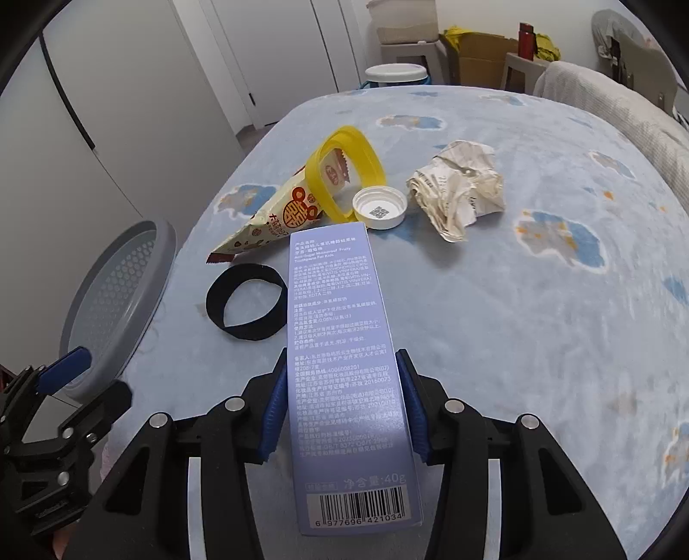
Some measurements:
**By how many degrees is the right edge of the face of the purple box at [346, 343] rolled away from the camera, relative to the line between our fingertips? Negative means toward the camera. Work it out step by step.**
Normal (right, down, forward): x=-0.11, y=-0.63, z=-0.77
Line between the fingertips: x=1.00, y=0.00, z=0.00
Result: -6

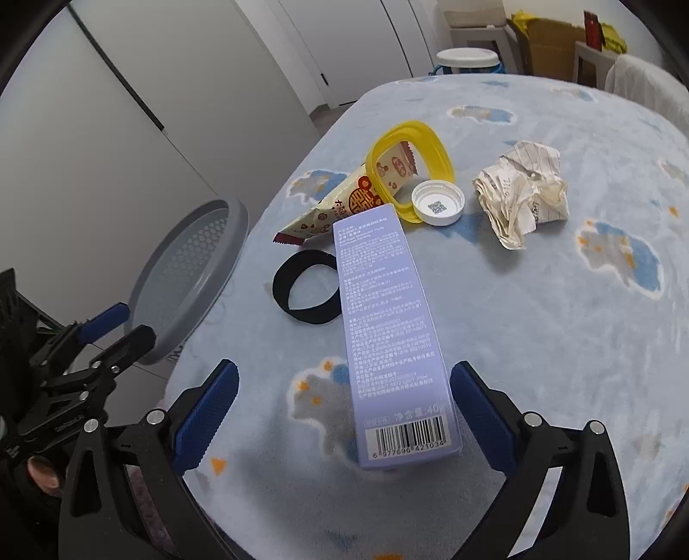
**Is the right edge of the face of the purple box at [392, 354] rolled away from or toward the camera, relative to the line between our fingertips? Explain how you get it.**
Normal (right, down, forward): x=-0.38, y=-0.53, z=-0.76
Line between the fingertips: x=1.00, y=0.00, z=0.00
Result: toward

